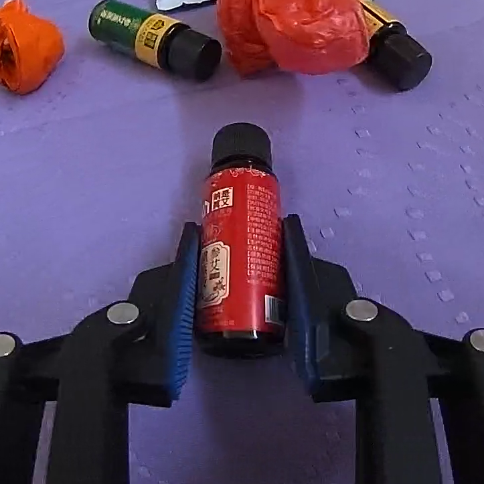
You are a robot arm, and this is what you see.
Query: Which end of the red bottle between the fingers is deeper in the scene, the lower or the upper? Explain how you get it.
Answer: Ends: lower [241, 356]; upper [244, 122]
Axis, upper to lower (right, down, forward): [-0.01, 0.88, -0.47]
Result: the upper end
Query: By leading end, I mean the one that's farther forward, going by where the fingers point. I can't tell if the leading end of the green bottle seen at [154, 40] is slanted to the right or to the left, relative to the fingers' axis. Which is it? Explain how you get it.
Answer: Ends: left [90, 12]; right [217, 69]
Axis, right to left (right, down, forward): [-0.83, -0.51, 0.22]
Fingers: [-0.01, -0.51, 0.86]
Result: to the left
